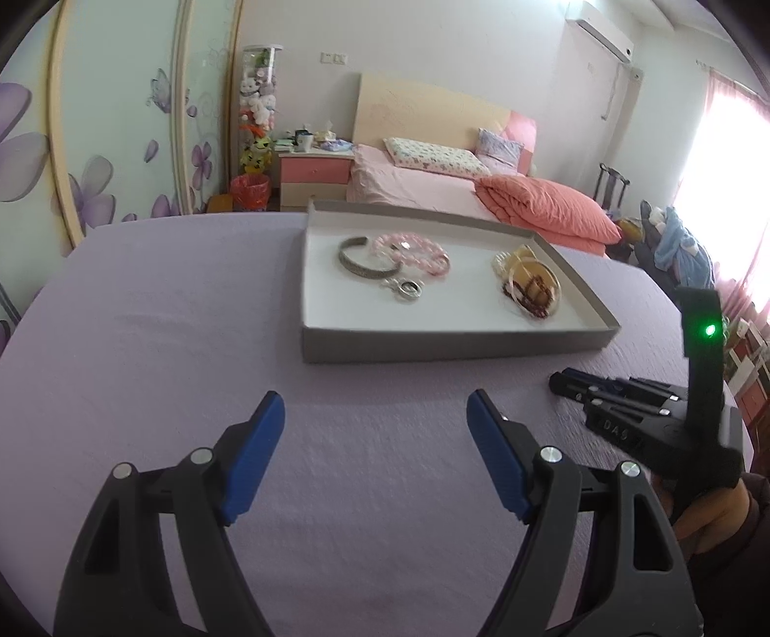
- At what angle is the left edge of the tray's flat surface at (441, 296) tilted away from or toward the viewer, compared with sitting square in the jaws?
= 9° toward the viewer
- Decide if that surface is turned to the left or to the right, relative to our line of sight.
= to the right
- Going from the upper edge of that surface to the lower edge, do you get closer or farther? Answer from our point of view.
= closer
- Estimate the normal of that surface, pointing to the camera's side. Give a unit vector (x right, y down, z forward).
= x=0.18, y=-0.68, z=-0.71
